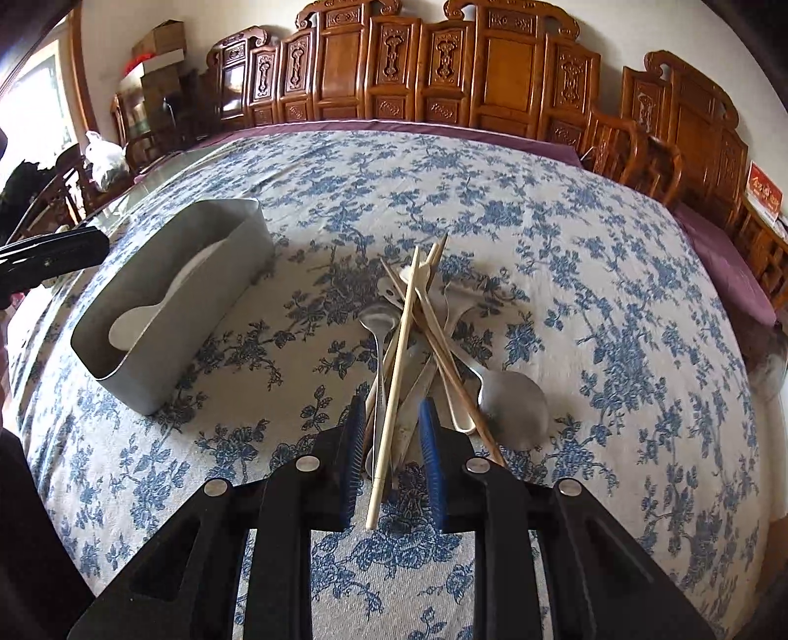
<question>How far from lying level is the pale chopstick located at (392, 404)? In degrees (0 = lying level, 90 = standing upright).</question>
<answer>7 degrees</answer>
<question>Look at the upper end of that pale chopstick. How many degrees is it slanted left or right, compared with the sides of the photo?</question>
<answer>10 degrees right</answer>
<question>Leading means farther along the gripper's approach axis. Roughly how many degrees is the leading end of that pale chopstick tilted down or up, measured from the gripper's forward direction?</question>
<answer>45 degrees up</answer>
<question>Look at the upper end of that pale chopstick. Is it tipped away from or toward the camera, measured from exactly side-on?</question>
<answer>Away from the camera</answer>
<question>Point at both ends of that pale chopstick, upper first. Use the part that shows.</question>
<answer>(412, 278) and (370, 529)</answer>
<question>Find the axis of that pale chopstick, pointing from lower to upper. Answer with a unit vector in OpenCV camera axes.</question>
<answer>[0.15, -0.83, 0.54]</answer>
